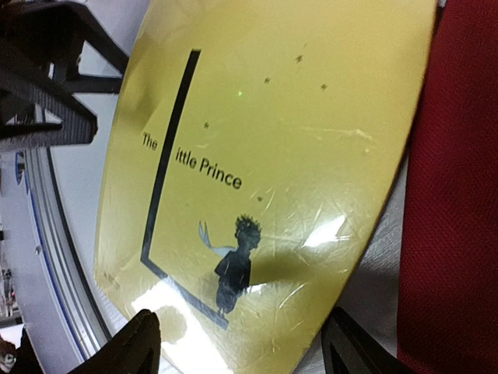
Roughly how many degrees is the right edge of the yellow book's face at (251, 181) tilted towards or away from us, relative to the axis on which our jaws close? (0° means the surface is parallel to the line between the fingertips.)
towards by 33 deg
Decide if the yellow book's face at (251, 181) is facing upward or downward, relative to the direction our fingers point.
up
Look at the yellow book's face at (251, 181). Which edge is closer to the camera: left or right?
right
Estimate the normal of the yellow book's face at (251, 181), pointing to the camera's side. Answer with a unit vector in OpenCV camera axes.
x=-0.53, y=0.03, z=-0.85
